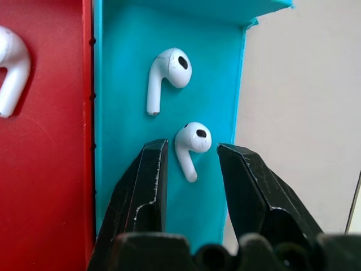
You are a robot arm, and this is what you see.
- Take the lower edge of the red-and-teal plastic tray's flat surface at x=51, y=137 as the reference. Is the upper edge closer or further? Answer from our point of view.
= closer
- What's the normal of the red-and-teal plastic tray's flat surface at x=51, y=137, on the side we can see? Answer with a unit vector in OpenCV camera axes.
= (0.29, 0.20, -0.94)
